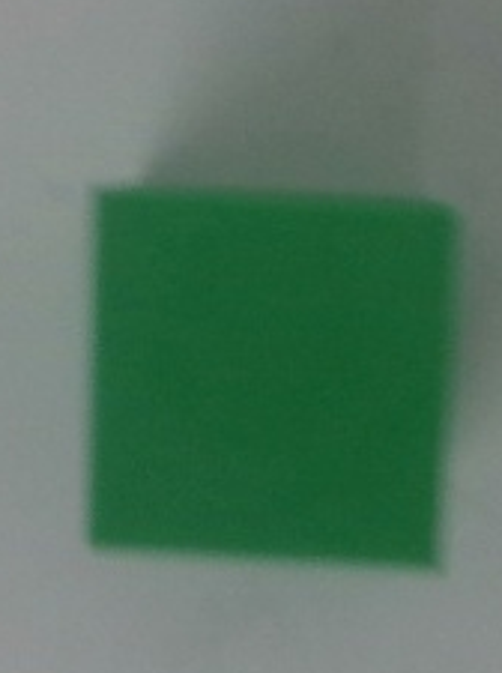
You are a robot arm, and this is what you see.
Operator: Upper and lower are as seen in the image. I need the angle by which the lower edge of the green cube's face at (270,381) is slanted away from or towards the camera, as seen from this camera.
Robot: Away from the camera by 8°
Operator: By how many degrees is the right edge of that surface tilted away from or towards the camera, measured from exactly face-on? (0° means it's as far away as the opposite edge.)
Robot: Towards the camera by 1°
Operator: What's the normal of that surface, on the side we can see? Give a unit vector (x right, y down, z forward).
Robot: x=-0.03, y=0.11, z=-0.99
